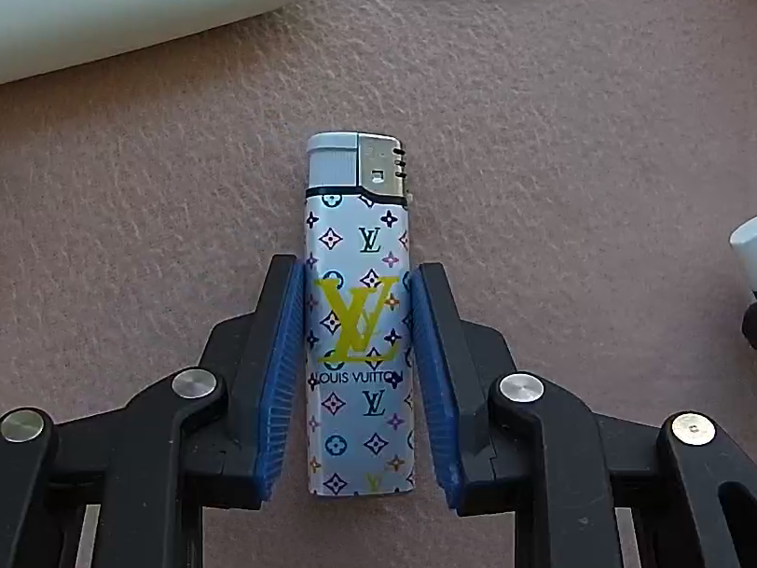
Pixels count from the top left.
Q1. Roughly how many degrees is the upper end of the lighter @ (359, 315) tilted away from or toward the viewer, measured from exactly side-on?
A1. 0°

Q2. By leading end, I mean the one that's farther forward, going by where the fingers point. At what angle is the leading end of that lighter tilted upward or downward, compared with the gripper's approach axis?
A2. 55° up

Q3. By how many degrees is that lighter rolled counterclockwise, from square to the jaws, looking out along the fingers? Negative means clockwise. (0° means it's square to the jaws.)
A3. 2

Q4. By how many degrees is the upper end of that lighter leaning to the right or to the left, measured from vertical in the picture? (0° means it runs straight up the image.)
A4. 1° left

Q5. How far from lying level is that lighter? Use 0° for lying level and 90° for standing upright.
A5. 2°

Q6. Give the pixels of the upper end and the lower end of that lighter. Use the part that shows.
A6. (355, 132) and (363, 497)

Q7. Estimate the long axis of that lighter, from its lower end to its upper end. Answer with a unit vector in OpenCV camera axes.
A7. x=-0.03, y=-1.00, z=0.06

